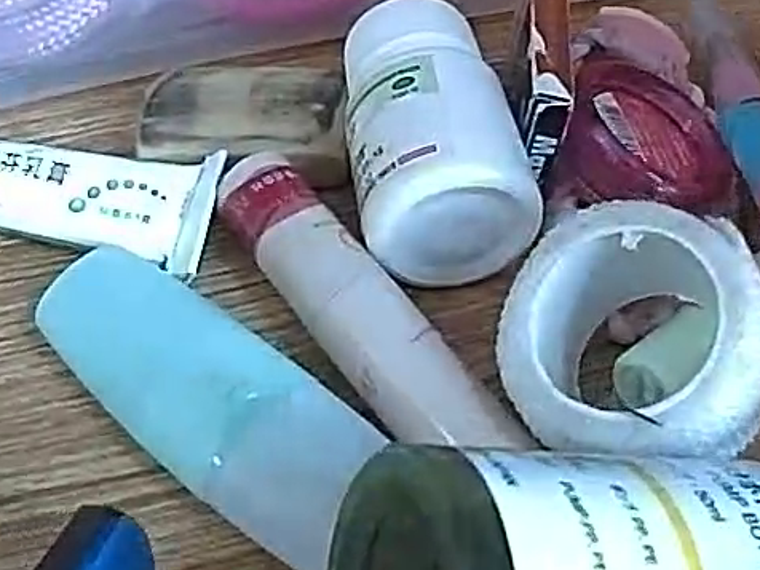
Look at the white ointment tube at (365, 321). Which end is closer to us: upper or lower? The lower end.
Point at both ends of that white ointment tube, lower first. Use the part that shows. (500, 474) and (234, 166)
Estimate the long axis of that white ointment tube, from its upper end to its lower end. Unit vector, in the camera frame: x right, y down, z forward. x=0.60, y=0.67, z=-0.44
